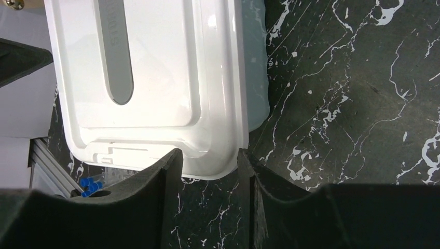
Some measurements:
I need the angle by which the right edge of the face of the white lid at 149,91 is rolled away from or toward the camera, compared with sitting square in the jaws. 27° toward the camera
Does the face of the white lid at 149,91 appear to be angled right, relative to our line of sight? no
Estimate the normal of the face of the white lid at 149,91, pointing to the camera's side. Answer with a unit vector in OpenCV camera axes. [-0.44, 0.15, -0.89]
